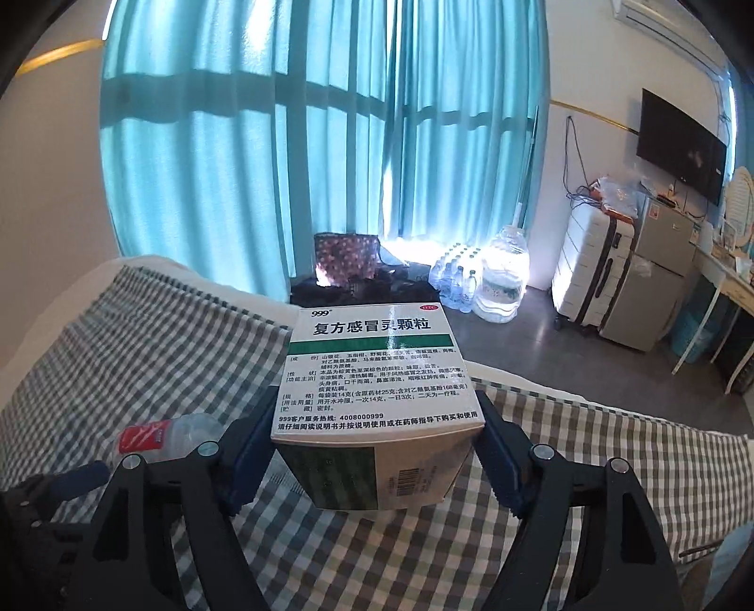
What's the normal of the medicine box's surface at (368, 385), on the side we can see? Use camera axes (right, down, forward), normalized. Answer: x=-0.03, y=-0.81, z=-0.58
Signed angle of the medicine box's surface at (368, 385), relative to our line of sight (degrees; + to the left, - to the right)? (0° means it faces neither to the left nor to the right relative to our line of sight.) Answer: 4
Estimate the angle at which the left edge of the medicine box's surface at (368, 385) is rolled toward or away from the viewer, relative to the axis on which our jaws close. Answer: 2° away from the viewer
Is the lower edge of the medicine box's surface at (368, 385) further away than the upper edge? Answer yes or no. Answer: No
